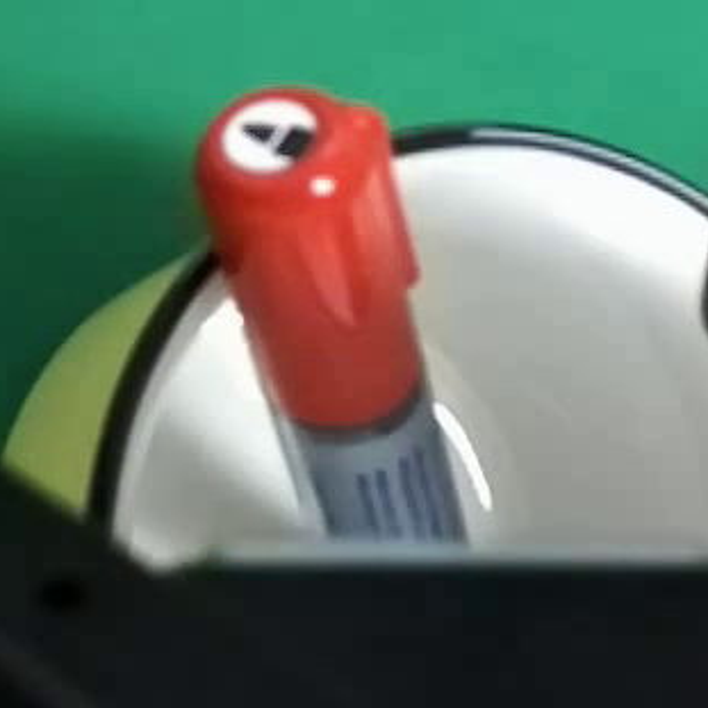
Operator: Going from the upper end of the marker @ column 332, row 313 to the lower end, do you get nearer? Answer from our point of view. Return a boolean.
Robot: false
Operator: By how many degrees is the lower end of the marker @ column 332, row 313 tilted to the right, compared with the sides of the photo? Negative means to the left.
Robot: 13
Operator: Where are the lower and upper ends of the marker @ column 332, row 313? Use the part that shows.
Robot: column 386, row 555 and column 280, row 86
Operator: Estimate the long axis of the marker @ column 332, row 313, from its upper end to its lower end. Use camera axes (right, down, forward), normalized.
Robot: [0.14, 0.69, 0.71]
